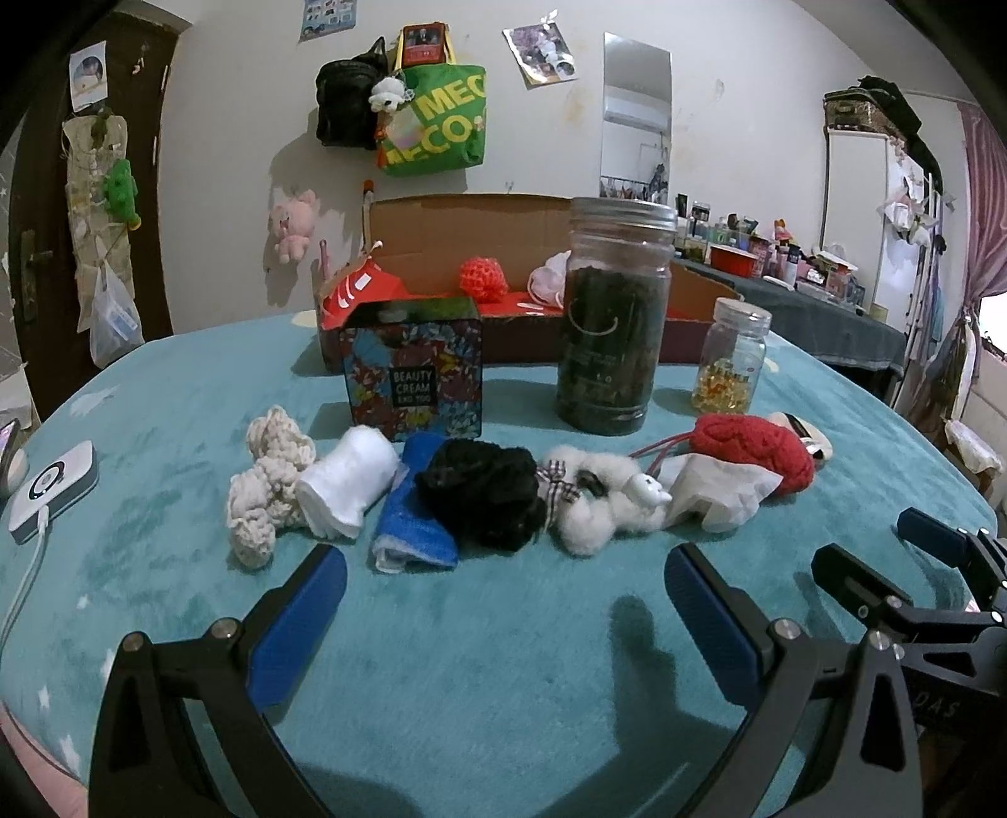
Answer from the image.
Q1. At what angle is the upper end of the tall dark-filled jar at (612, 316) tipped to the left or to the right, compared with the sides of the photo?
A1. Right by 3 degrees.

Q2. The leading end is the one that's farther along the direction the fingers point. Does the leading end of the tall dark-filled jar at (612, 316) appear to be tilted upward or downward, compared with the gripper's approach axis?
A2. Down.

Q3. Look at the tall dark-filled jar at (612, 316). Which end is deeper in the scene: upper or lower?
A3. Lower.

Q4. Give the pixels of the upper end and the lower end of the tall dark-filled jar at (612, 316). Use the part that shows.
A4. (614, 198) and (603, 435)

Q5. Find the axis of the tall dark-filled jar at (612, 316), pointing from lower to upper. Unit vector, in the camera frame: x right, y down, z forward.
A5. [-0.04, -0.90, -0.44]

